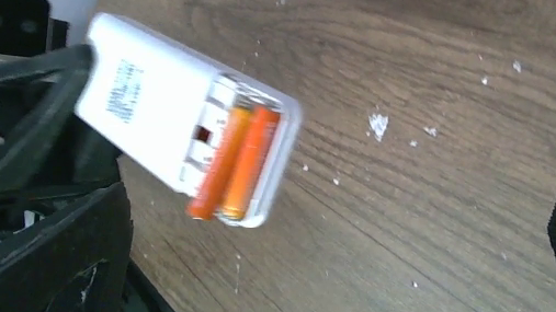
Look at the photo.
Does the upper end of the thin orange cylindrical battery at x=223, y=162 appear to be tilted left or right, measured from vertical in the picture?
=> right
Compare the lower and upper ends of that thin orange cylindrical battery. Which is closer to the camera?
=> upper
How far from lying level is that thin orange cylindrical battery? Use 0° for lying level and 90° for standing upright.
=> 7 degrees
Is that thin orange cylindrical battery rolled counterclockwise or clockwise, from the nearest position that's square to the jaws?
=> clockwise
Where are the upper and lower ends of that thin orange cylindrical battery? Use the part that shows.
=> x=245, y=108 and x=199, y=219
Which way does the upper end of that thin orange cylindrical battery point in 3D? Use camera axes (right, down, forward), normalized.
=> [0.37, -0.92, -0.16]
